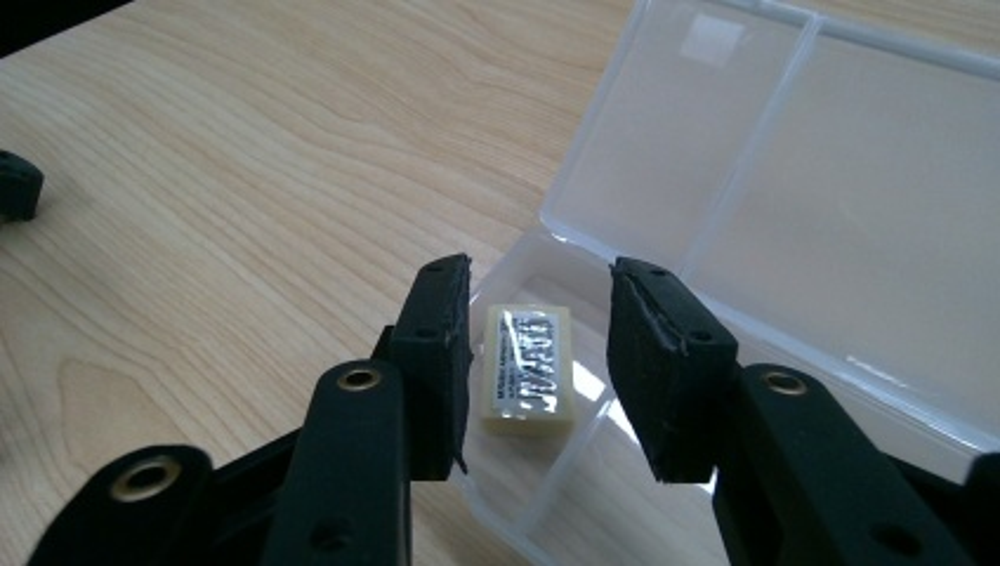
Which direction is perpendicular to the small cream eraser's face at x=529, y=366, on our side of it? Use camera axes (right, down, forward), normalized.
x=-0.04, y=-0.58, z=-0.81
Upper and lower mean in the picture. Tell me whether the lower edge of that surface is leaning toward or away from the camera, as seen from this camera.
toward the camera
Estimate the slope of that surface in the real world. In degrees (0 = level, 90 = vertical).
0 deg
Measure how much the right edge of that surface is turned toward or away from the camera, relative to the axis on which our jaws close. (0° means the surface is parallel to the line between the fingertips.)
3 deg toward the camera
